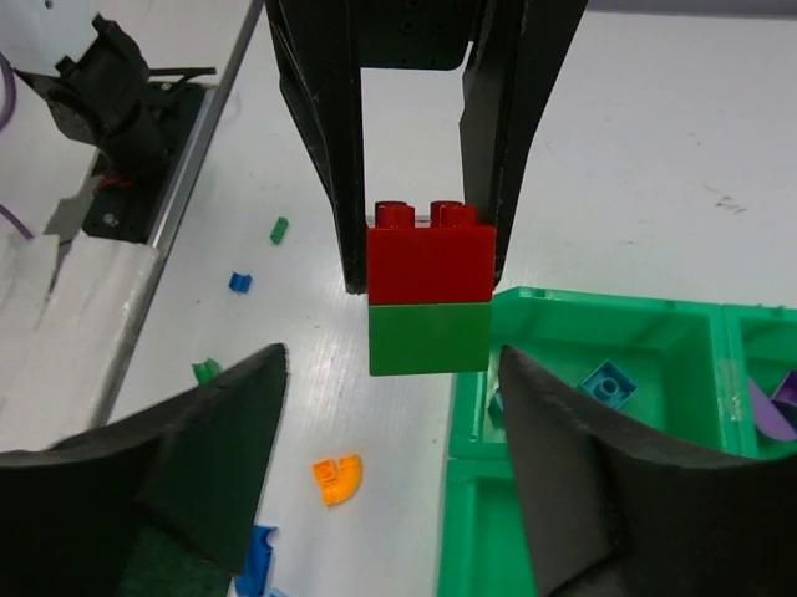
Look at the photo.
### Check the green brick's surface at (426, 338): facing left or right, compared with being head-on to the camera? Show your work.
Normal (right, down, forward): (0.11, 0.28, -0.95)
Result: right

